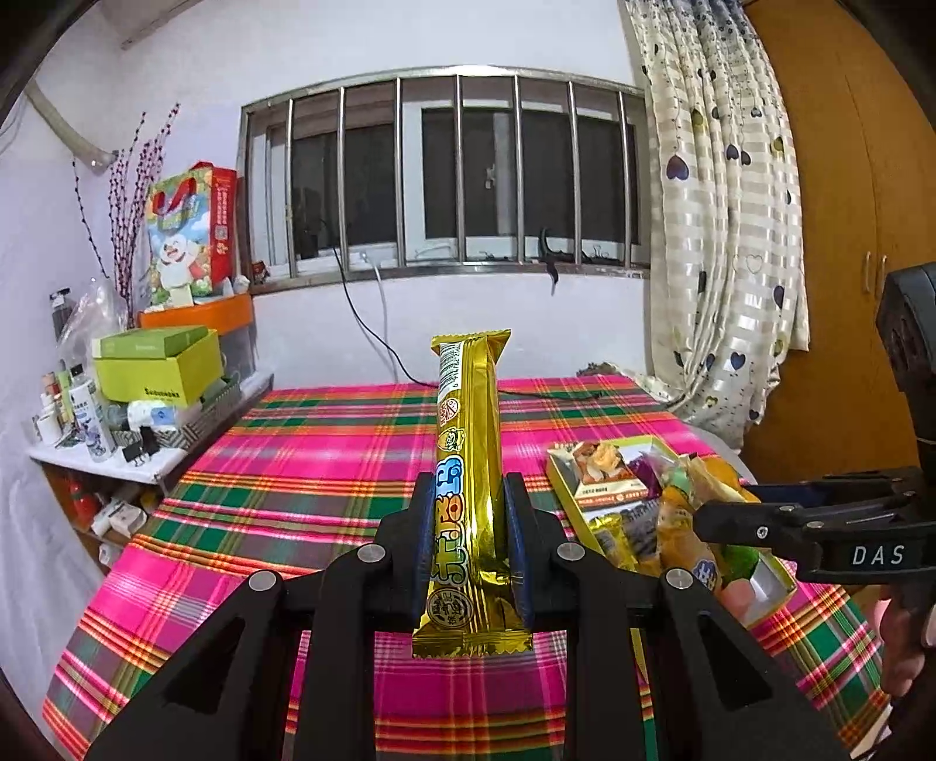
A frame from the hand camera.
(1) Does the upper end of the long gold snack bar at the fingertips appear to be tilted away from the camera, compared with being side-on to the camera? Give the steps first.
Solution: Ends: upper [469, 330]; lower [471, 658]
Axis, lower to upper (right, down, forward): (-0.01, -0.80, 0.60)
Result: Yes.
